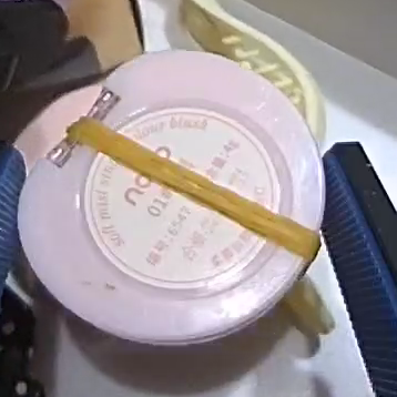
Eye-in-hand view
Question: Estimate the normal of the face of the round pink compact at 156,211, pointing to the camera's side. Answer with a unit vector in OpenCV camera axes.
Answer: x=-0.05, y=-0.33, z=-0.94

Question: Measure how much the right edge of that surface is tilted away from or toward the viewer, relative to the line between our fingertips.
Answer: 5° toward the viewer

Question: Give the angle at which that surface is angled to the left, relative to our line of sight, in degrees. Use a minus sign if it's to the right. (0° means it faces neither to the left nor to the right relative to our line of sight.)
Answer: 6

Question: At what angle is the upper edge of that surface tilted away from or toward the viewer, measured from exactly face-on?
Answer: 18° away from the viewer

